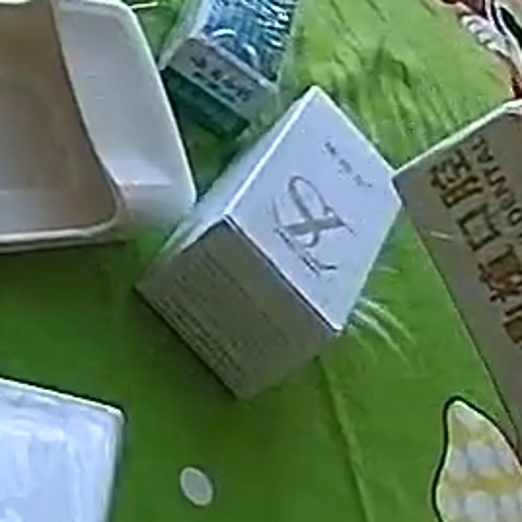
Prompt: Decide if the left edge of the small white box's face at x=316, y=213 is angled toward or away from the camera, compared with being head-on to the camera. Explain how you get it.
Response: Normal (right, down, forward): [0.66, -0.50, -0.56]
Result: toward

